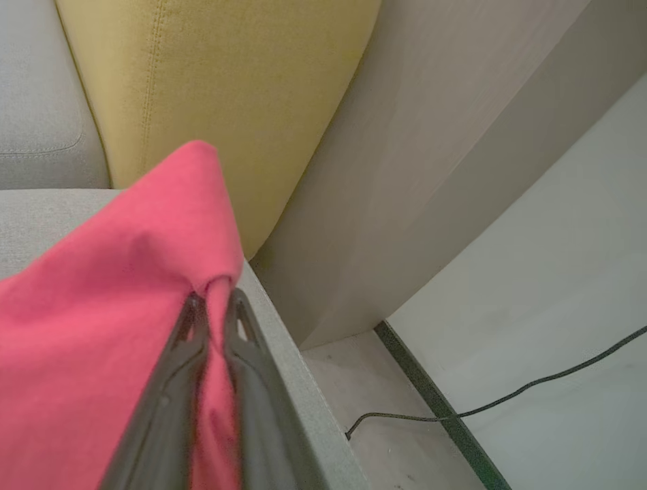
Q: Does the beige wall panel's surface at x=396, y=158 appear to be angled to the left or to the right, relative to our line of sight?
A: Left.
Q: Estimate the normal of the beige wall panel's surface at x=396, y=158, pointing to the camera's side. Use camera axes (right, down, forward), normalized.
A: x=-0.62, y=0.23, z=-0.75
